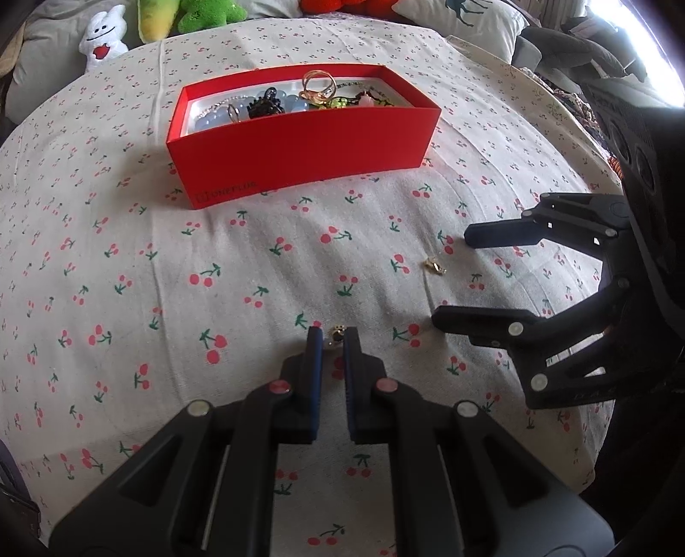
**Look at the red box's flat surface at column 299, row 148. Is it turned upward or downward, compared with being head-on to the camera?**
downward

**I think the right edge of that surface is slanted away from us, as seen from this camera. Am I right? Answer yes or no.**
yes

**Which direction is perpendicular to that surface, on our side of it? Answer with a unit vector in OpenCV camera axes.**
(0.34, 0.85, -0.41)

